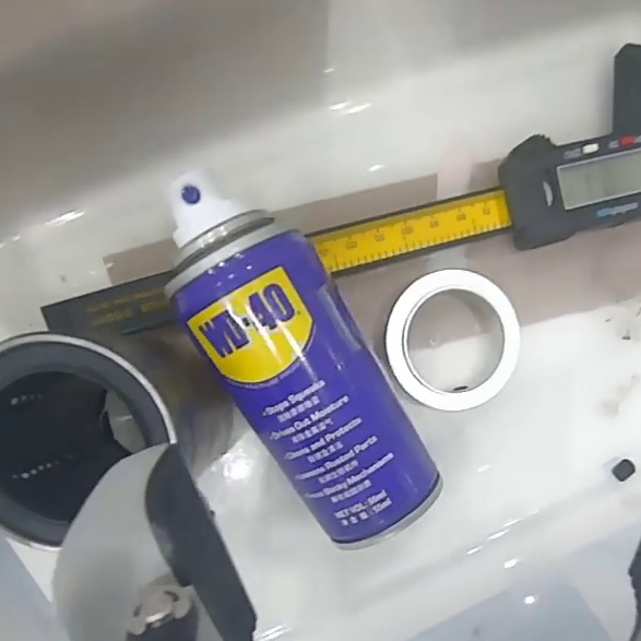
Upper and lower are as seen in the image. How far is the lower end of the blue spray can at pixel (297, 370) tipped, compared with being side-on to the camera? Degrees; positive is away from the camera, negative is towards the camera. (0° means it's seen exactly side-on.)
4

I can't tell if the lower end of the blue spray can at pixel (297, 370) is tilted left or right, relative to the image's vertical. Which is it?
right

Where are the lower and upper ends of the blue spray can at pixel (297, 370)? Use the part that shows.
(398, 531) and (178, 178)

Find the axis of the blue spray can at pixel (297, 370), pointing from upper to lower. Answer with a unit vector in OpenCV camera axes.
[0.51, 0.86, 0.00]

